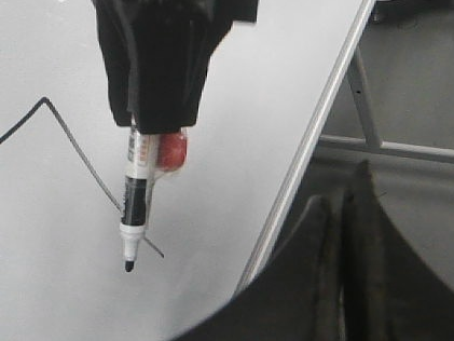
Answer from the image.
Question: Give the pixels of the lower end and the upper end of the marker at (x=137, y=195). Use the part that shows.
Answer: (x=128, y=271) and (x=146, y=123)

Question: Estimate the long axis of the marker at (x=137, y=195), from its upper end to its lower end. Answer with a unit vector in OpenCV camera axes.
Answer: x=-0.13, y=0.94, z=0.31

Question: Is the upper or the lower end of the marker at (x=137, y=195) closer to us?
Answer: upper

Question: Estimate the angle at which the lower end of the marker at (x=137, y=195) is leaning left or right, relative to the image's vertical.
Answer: left by 7°

